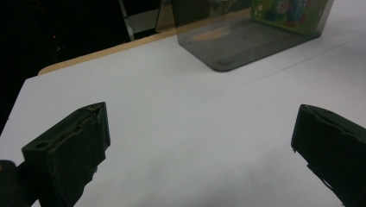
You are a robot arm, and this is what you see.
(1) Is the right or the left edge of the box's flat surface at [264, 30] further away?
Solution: The right edge
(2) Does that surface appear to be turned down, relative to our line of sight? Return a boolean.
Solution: True
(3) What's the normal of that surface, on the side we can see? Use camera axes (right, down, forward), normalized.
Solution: (0.42, 0.53, -0.74)
